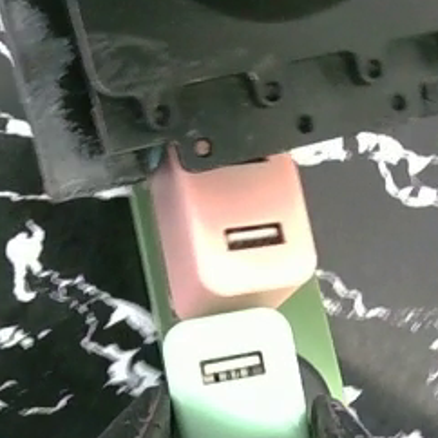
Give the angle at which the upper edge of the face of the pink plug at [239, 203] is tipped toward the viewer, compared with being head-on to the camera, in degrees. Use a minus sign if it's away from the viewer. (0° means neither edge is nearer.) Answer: -17
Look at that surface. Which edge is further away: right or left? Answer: The right edge.
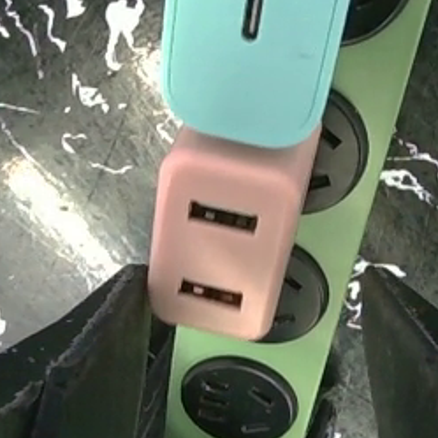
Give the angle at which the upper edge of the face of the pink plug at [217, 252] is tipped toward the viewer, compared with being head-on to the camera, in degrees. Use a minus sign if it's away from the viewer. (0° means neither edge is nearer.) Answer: 32
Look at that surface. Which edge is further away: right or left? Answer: The left edge.
